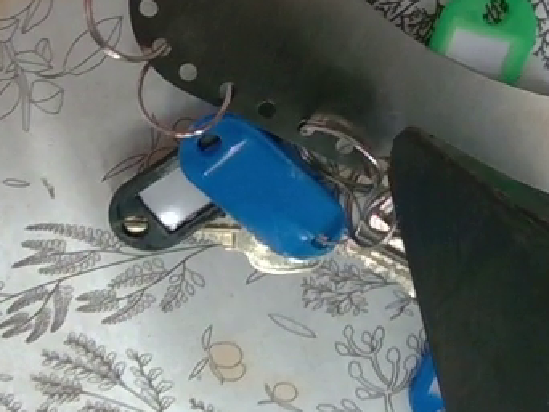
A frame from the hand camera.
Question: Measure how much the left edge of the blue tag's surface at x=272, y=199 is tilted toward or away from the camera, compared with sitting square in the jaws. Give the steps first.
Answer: Normal (right, down, forward): x=0.05, y=0.56, z=-0.83
Line between the fingertips: x=0.99, y=-0.02, z=0.10
Result: Away by 3°

